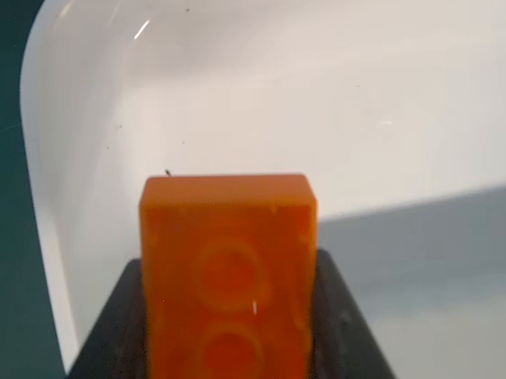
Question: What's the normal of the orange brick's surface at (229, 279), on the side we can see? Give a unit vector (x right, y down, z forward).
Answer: [0.05, 0.44, -0.90]

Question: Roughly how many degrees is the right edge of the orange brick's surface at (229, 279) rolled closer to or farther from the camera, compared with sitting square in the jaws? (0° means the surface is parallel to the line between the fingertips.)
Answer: closer by 2°

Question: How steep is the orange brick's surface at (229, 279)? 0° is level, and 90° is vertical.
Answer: 7°

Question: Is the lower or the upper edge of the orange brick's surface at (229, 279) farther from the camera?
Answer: lower

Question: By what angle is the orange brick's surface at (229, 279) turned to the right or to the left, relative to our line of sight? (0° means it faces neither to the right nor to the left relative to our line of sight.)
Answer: 0°

